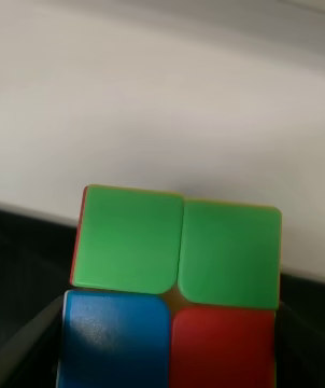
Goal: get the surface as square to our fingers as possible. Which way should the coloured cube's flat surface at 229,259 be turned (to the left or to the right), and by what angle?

Turn it to the left by 3°.

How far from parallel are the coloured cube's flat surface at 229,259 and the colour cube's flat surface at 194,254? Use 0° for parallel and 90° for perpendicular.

1°.

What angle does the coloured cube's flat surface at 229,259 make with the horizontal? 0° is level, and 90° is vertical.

10°.

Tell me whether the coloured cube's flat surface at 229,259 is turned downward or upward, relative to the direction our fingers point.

Upward.

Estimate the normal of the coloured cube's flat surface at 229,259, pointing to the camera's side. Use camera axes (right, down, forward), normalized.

(0.02, -0.23, -0.97)

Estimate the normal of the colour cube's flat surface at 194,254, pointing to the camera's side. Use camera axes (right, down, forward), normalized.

(0.02, -0.22, -0.98)

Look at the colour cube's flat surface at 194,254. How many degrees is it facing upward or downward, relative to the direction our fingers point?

Upward by 40°.

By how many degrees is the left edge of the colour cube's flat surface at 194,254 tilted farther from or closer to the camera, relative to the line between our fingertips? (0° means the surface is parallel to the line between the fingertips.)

Closer to the camera by 3°.

